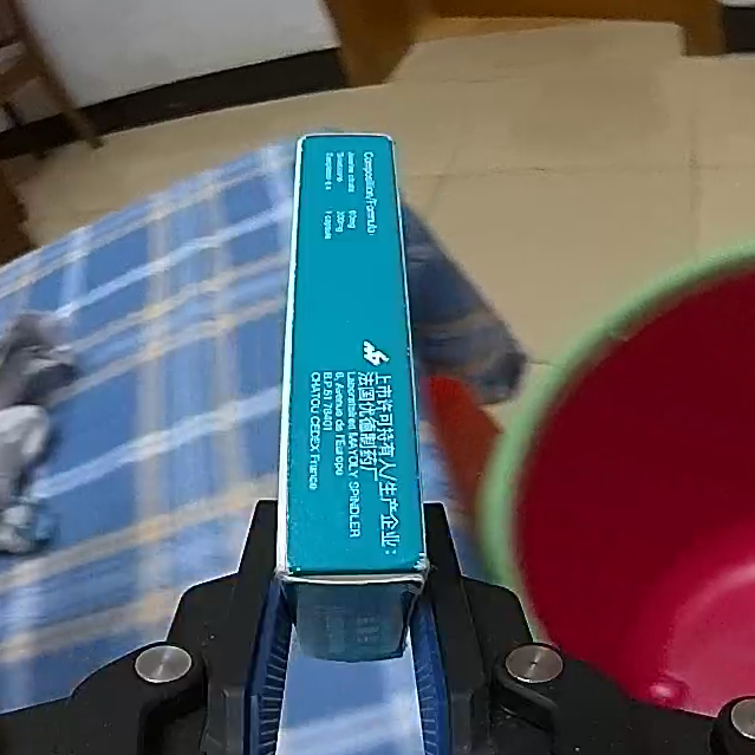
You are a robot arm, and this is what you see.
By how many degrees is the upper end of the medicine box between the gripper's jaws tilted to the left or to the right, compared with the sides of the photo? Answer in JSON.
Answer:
{"direction": "left", "degrees": 2}
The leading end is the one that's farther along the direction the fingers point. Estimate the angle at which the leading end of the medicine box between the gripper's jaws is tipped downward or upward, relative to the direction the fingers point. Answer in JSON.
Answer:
{"direction": "up", "degrees": 41}
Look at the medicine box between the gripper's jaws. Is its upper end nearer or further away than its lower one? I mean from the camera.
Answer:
Further away.
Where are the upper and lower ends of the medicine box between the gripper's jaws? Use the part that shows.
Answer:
344,134 and 359,661
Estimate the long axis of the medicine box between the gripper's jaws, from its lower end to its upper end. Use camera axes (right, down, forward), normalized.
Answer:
x=-0.04, y=-0.86, z=0.51
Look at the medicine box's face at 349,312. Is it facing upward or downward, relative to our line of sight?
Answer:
Up.
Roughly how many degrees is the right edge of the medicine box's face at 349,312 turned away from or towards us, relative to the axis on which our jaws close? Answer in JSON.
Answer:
{"direction": "towards", "degrees": 1}
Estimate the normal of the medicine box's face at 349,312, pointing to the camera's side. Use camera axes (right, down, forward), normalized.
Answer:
x=0.01, y=-0.55, z=-0.84
